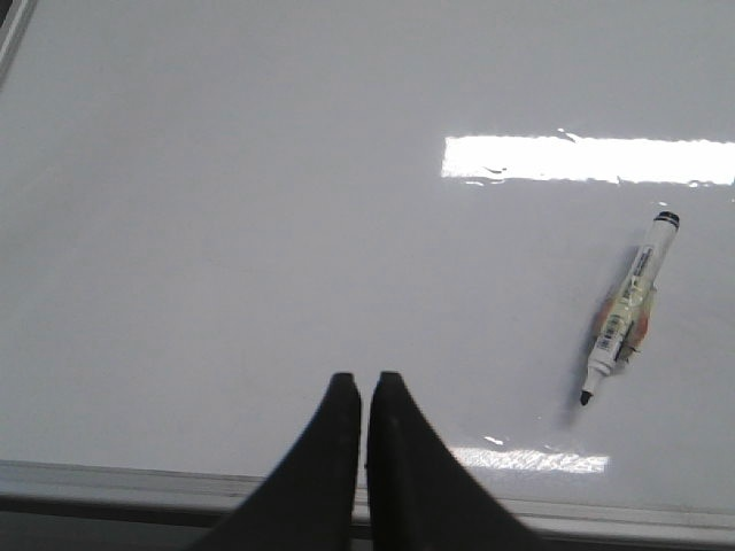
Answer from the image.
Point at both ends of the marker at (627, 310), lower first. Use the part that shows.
(585, 405) and (671, 212)
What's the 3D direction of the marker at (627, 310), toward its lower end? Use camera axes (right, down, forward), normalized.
(-0.52, 0.79, -0.33)
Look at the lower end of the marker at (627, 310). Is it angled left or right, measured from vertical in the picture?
Left.
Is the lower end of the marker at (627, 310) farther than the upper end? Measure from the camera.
No.
